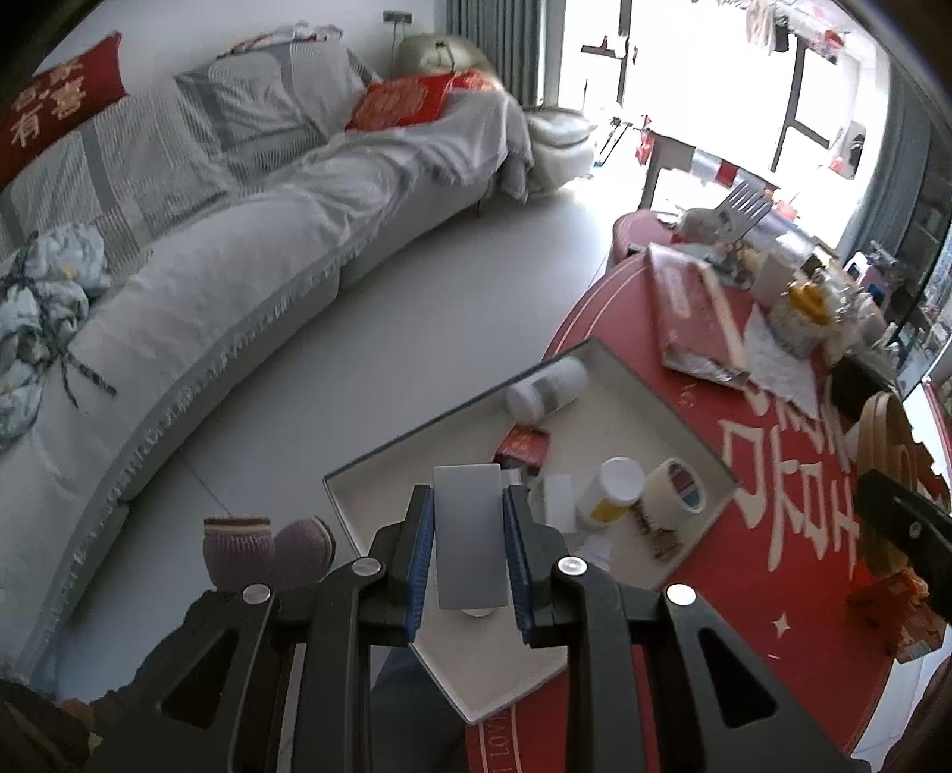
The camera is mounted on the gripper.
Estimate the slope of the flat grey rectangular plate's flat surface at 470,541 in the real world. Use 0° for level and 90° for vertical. 17°
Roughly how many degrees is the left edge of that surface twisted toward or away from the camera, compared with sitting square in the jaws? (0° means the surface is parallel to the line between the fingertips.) 0°
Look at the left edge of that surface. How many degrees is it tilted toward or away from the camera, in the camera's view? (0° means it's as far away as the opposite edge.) Toward by 1°
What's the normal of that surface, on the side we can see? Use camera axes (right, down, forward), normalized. (0.03, -0.36, -0.93)
